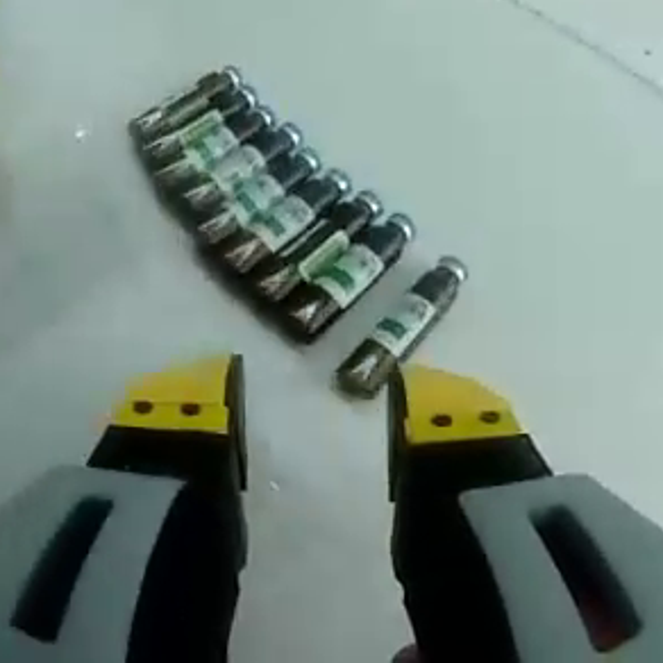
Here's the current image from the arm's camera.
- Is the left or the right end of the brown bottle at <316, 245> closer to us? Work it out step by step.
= Ends: right <375, 197>; left <255, 292>
Axis, left to right (right, down, forward): (0.72, -0.65, 0.26)
Result: left
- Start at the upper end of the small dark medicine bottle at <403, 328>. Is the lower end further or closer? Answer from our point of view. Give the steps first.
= Ends: lower <343, 389>; upper <460, 263>
Axis, upper to lower (right, down, forward): (-0.69, 0.68, -0.25)
Result: closer
